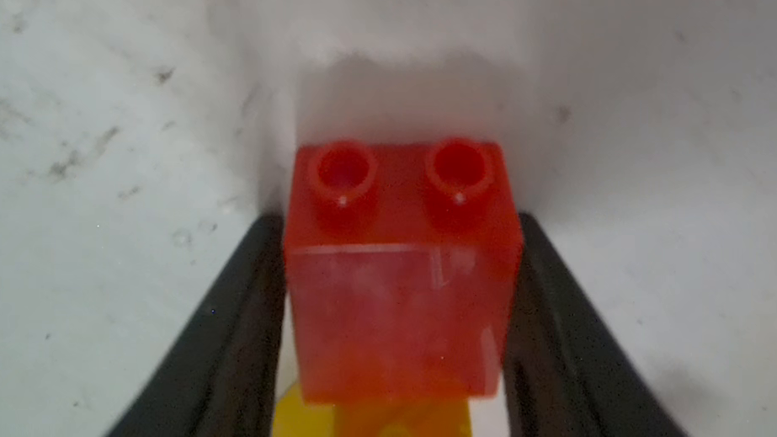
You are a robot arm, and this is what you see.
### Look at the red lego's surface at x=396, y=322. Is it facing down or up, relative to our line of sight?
down

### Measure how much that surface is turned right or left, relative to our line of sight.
right by 2°

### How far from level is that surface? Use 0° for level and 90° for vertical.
4°

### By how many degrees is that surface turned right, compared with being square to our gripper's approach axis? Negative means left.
0

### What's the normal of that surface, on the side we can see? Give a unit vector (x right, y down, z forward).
(0.01, 0.76, -0.65)

